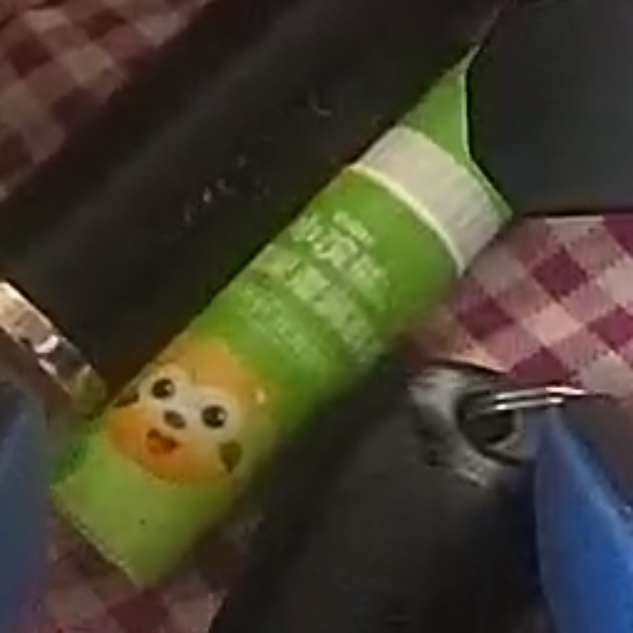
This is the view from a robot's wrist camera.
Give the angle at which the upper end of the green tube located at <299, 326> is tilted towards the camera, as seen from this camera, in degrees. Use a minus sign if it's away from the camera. -14
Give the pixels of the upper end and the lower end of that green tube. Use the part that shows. <507, 108> and <88, 540>
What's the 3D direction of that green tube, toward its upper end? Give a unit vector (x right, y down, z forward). [0.67, -0.70, 0.25]
